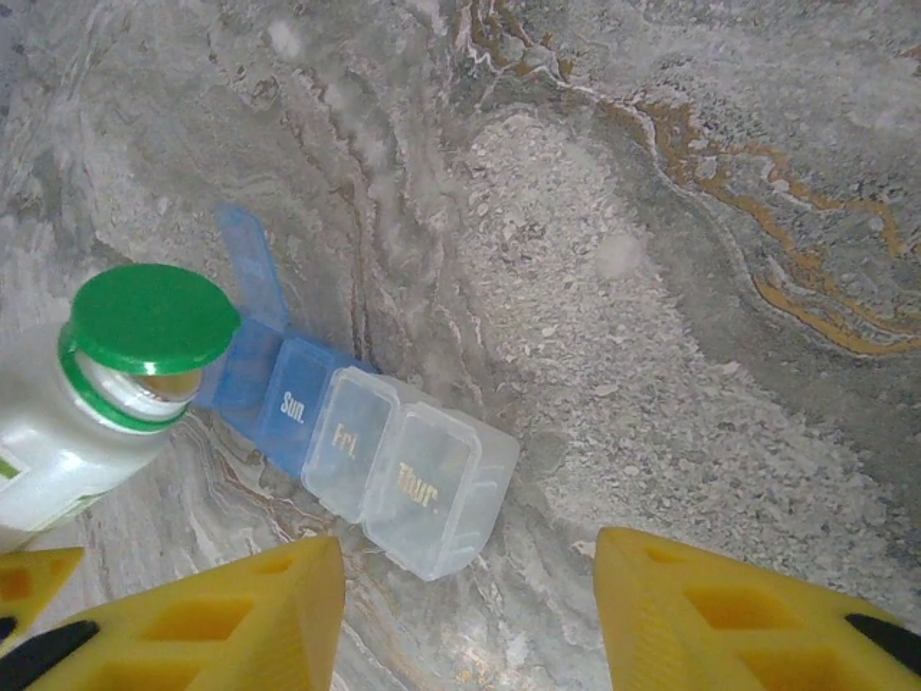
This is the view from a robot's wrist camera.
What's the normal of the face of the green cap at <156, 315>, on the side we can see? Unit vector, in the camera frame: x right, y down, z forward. x=0.36, y=-0.65, z=-0.67
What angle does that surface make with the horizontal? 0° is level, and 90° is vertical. 66°
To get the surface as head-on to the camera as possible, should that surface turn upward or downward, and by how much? Turn it down by 43°
